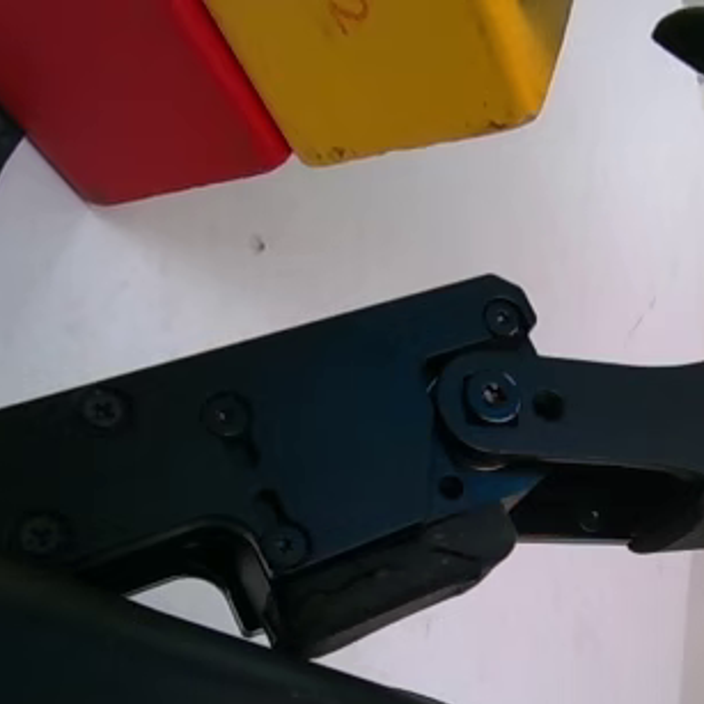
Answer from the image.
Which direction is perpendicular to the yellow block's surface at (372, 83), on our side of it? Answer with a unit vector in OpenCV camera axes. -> (-0.27, 0.75, -0.60)
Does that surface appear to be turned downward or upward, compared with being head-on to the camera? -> down
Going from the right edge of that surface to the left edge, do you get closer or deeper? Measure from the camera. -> deeper
